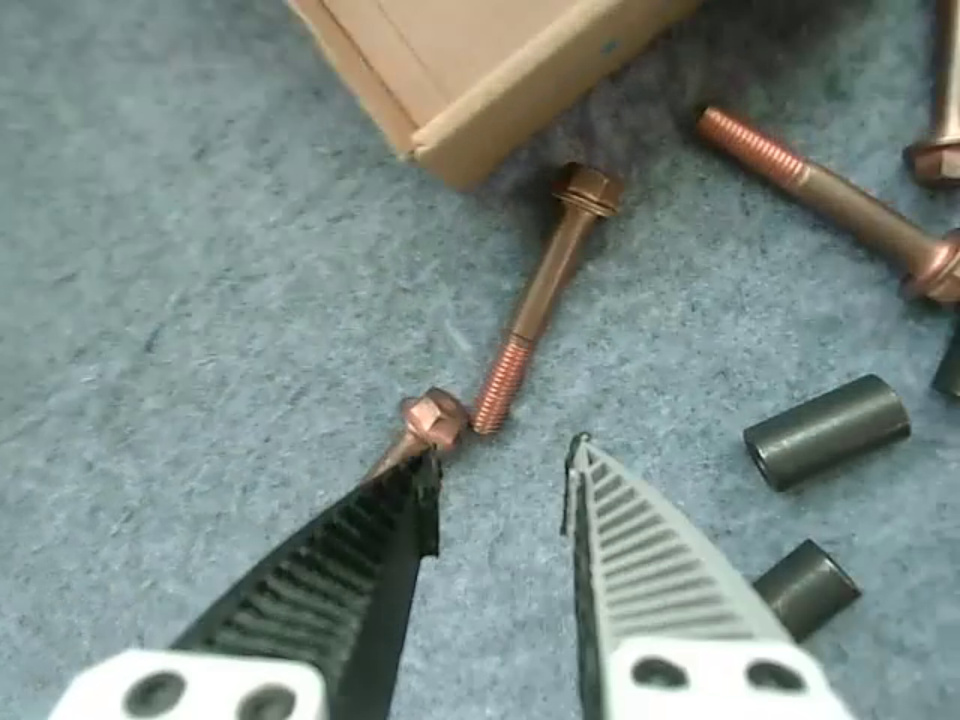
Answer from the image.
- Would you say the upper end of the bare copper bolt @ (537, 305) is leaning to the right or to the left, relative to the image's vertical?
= Right.
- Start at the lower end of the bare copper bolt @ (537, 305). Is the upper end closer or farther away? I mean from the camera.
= Closer.
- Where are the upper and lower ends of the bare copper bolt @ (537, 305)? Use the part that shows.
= (597, 170) and (480, 434)
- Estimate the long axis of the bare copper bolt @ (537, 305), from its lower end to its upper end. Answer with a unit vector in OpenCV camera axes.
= x=0.38, y=-0.89, z=-0.26
